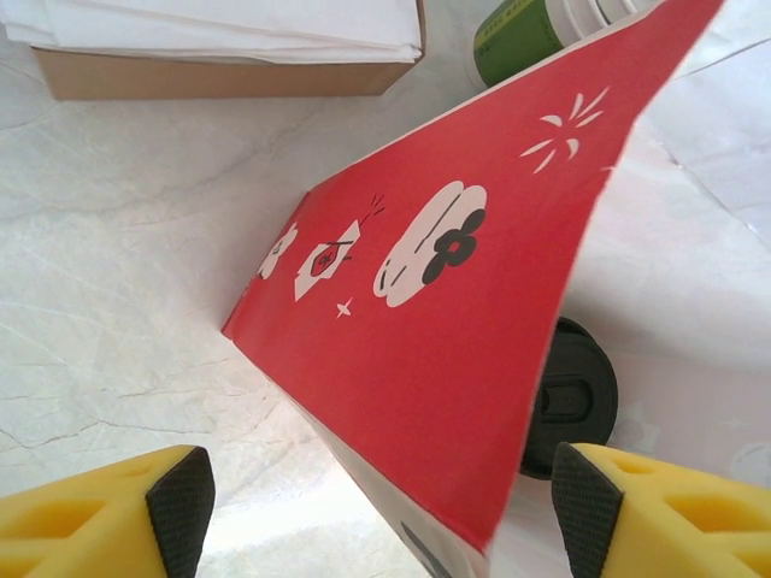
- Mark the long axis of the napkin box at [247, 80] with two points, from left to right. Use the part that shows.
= [40, 78] and [420, 83]
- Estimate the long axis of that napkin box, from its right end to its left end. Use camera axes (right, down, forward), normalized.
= x=-0.86, y=0.19, z=-0.47
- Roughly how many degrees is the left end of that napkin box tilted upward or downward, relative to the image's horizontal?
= 1 degree up
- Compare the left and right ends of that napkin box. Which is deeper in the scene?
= right
